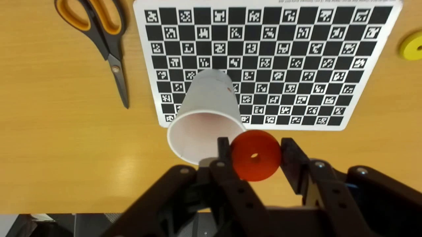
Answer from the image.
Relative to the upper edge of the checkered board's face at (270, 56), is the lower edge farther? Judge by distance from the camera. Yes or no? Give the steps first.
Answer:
Normal (right, down, forward): (-0.05, 0.66, -0.75)
Result: Yes
